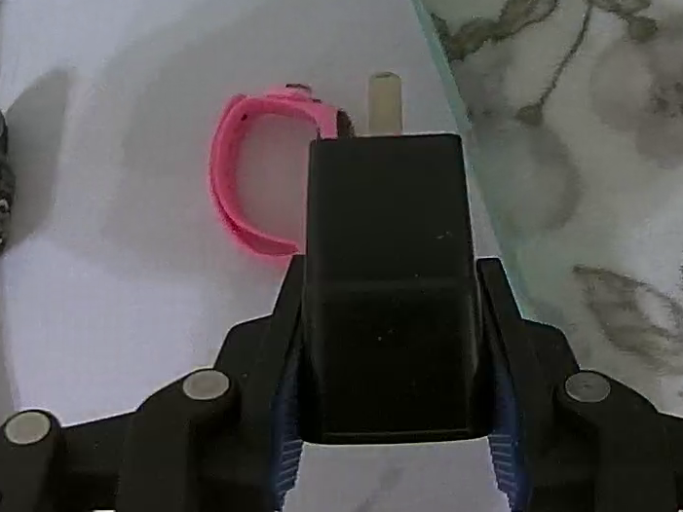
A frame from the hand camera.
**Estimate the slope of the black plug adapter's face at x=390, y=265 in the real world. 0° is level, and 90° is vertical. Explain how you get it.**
Normal (right, down, forward): [0.07, -0.28, -0.96]
Up: [-0.20, -0.15, -0.97]
Result: 17 degrees

